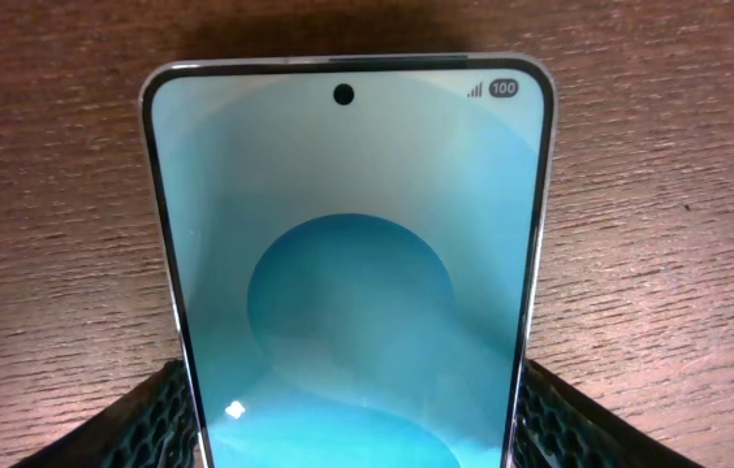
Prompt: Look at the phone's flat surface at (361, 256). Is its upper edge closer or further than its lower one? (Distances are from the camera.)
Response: closer

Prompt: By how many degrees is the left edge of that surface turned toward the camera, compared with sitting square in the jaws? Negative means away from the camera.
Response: 2

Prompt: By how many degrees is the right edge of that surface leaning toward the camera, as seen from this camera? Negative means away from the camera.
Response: -2

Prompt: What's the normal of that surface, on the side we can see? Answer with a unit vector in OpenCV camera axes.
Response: x=0.05, y=0.29, z=-0.96

